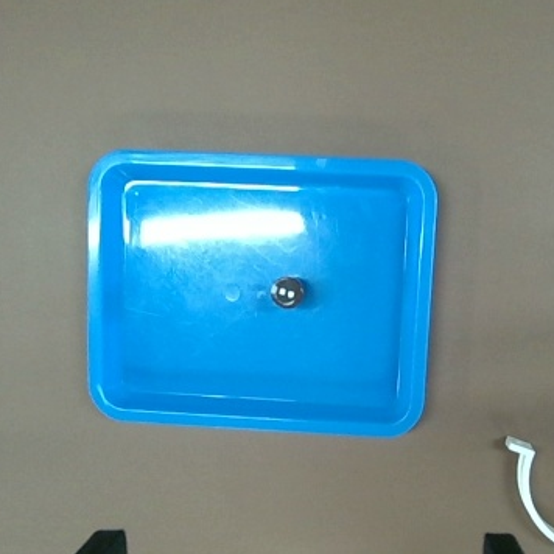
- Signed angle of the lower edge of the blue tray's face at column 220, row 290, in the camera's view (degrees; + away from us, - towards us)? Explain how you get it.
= Normal (right, down, forward): (-0.15, 0.03, -0.99)
Result: 3
